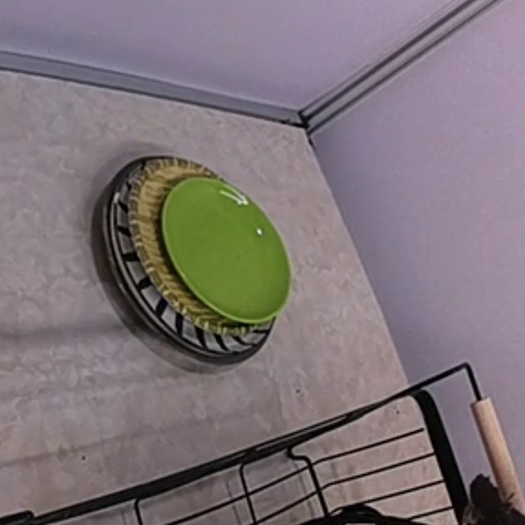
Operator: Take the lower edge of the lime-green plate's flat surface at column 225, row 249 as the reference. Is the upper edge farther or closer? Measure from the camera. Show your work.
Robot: Normal (right, down, forward): x=0.64, y=-0.39, z=-0.66
Result: farther
